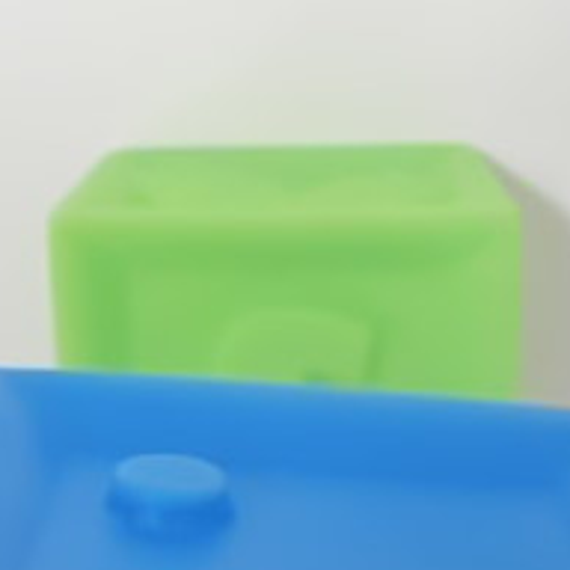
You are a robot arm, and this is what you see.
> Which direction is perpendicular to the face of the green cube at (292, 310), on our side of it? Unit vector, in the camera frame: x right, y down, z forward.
[-0.01, 0.19, -0.98]
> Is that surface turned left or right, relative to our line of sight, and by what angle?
left by 1 degree
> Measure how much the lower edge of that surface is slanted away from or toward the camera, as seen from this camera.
away from the camera by 12 degrees
